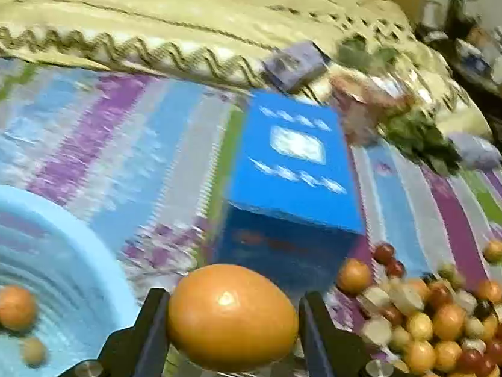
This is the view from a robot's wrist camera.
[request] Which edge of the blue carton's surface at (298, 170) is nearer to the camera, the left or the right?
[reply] left
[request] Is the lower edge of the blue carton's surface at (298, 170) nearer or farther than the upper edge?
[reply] nearer
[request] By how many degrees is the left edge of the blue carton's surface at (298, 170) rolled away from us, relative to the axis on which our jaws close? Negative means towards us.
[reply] -11
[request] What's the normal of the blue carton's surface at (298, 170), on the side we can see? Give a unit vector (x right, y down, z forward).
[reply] (0.21, -0.78, -0.59)
